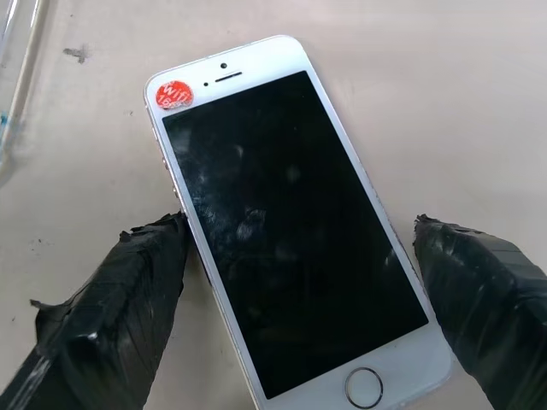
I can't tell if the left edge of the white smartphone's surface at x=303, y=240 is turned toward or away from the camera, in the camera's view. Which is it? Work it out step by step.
Normal (right, down, forward): x=0.08, y=-0.29, z=-0.95
Result: toward
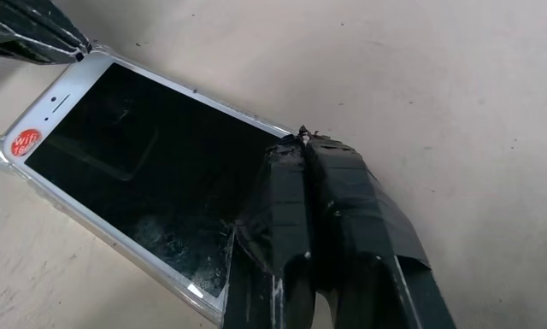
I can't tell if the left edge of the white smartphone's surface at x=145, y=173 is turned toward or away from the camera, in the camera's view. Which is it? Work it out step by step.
Normal (right, down, forward): x=-0.15, y=-0.38, z=-0.91
Result: away
